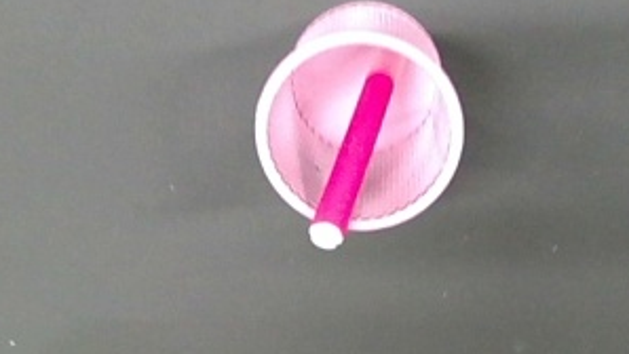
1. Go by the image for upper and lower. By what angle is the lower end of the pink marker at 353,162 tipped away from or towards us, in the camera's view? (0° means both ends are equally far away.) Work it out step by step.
Ends: lower 321,247; upper 385,75
Axis, upper to lower (right, down, forward): x=-0.30, y=0.75, z=-0.60
Result: 39° towards
